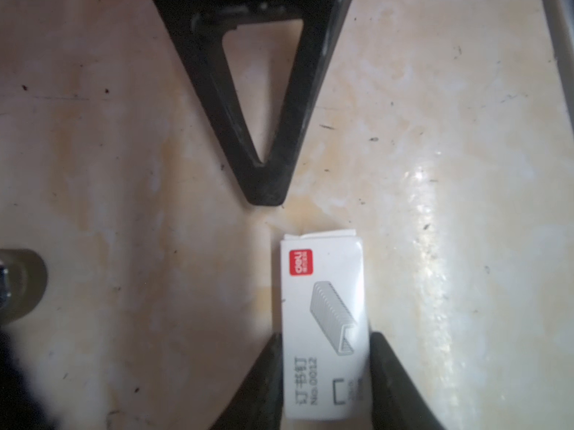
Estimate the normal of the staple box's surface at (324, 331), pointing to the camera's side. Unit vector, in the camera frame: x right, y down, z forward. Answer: [-0.21, -0.13, -0.97]
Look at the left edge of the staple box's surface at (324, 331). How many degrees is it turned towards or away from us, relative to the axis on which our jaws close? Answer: Away by 4°.
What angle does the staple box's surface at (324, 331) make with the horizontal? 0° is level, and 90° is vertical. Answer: 2°.
